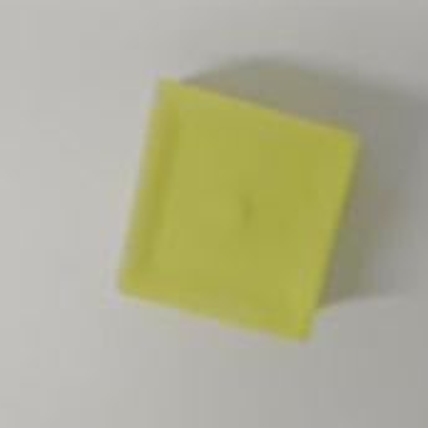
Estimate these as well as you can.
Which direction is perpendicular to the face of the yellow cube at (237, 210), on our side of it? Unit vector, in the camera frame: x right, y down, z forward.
[0.03, 0.09, -0.99]

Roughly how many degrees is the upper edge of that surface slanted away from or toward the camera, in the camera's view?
toward the camera by 5 degrees

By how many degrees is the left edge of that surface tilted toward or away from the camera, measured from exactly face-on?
toward the camera by 3 degrees

